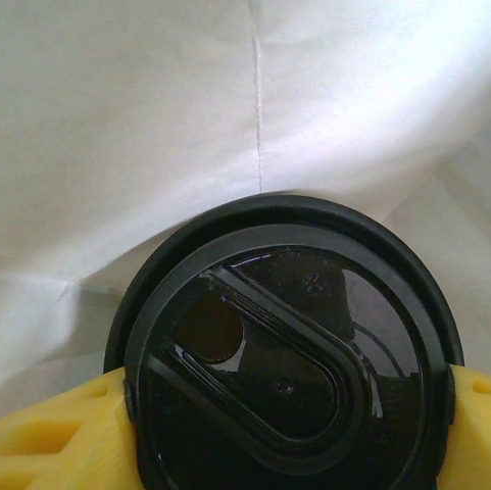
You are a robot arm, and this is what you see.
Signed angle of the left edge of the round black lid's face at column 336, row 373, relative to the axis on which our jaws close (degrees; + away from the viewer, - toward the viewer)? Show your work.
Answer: Normal (right, down, forward): (-0.02, -0.24, -0.97)
Line between the fingertips: (0.99, -0.02, -0.11)
Result: -5
